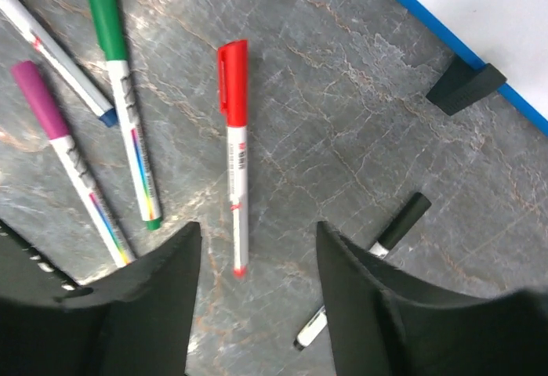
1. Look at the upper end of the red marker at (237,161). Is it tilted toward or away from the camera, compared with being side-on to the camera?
toward
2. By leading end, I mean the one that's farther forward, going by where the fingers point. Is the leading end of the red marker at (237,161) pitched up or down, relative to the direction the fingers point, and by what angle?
71 degrees up
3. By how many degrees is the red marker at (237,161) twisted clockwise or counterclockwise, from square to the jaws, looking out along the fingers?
0 degrees
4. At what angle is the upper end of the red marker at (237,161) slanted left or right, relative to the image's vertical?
3 degrees left
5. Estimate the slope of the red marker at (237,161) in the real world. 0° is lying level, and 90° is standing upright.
12 degrees
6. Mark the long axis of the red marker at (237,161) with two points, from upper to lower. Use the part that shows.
(232,40) and (242,276)
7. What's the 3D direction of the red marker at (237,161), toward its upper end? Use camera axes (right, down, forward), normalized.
(0.02, -0.86, -0.52)
